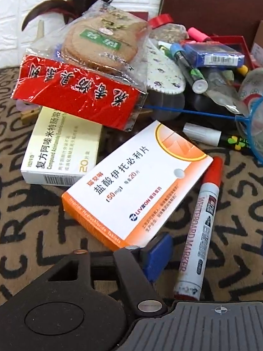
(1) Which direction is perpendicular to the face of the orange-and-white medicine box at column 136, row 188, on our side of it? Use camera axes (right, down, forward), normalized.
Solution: [0.14, -0.59, -0.80]
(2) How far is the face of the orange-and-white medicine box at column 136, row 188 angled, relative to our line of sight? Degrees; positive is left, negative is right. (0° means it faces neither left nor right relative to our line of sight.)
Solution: -10
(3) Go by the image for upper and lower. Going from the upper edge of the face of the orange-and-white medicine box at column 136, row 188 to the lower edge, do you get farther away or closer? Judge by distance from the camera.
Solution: closer
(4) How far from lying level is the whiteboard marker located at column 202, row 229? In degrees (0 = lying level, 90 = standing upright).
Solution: 0 degrees
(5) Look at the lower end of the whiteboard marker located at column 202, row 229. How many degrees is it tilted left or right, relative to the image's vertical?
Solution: left by 10 degrees
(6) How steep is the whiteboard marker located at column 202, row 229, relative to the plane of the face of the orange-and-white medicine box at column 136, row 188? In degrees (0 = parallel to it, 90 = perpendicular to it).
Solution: 5 degrees
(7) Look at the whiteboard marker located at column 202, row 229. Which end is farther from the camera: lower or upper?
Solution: the upper end
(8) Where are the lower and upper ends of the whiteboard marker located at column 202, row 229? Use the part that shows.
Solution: column 189, row 301 and column 215, row 156
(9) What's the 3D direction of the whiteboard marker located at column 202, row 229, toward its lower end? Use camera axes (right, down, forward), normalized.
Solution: [-0.36, 0.66, -0.66]
